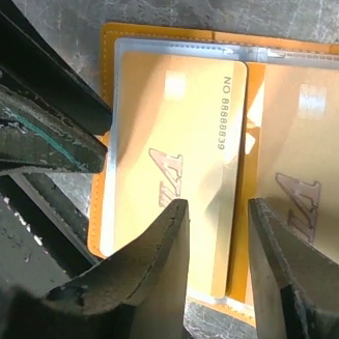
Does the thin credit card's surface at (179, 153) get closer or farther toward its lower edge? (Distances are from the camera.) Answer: Farther.
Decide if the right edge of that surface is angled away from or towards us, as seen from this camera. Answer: Towards.
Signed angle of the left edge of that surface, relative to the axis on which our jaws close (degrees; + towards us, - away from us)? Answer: -30
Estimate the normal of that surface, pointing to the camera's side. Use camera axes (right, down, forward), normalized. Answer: x=-0.60, y=0.14, z=-0.78
